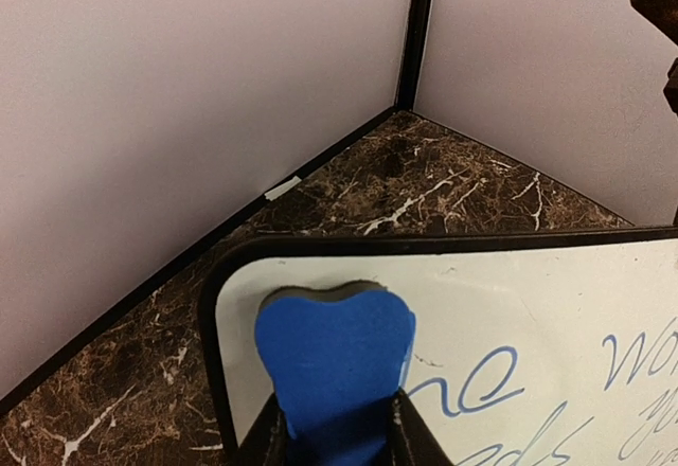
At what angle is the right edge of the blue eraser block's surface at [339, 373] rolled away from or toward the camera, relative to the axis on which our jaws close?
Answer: 7° away.
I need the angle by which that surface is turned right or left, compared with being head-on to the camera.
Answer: 8° right.
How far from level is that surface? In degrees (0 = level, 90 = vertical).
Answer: 45°.
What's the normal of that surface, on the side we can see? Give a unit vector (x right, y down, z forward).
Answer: (0.13, 0.04, -0.99)
